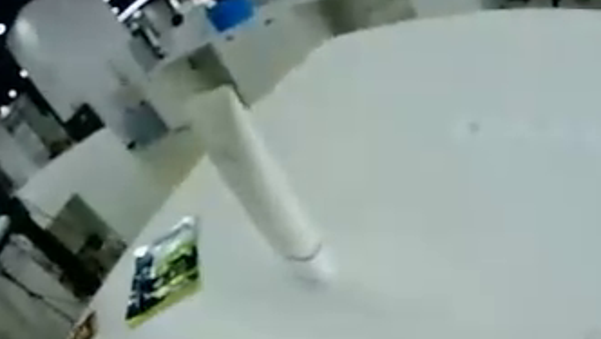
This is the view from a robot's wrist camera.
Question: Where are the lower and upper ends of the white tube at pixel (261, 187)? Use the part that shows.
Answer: (323, 281) and (197, 94)

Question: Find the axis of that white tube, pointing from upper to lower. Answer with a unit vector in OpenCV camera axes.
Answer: (0.45, 0.78, 0.43)

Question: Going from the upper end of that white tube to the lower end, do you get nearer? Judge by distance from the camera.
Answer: No

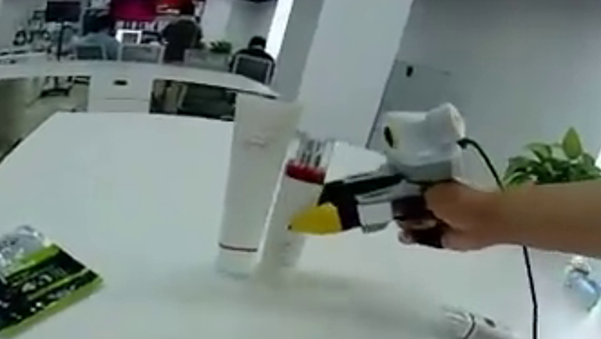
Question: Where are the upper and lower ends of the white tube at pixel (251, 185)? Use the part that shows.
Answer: (273, 98) and (231, 274)

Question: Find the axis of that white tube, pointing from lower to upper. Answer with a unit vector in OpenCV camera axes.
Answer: (0.27, -0.94, -0.22)

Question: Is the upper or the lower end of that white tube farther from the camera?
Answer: The lower end

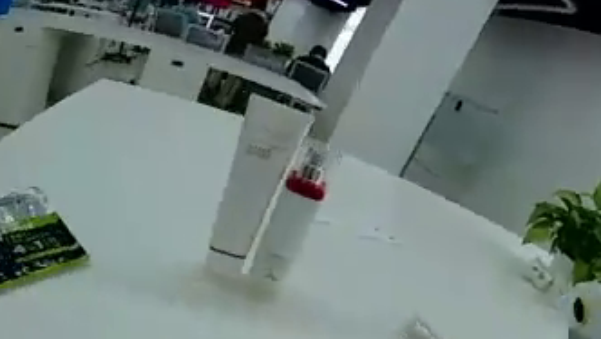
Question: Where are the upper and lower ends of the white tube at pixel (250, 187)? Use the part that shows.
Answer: (281, 103) and (222, 273)

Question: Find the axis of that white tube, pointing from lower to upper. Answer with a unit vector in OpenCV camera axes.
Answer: (0.36, -0.90, -0.23)

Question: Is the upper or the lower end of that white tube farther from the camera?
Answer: The lower end

